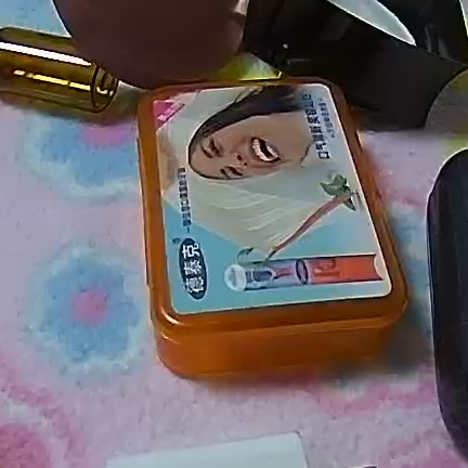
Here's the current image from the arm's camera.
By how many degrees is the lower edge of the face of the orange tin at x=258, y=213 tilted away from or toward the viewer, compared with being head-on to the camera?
Toward by 43°.
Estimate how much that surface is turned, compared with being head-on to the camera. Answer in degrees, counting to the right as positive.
2
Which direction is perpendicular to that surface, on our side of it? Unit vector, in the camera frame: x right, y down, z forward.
[0.00, -0.66, -0.75]
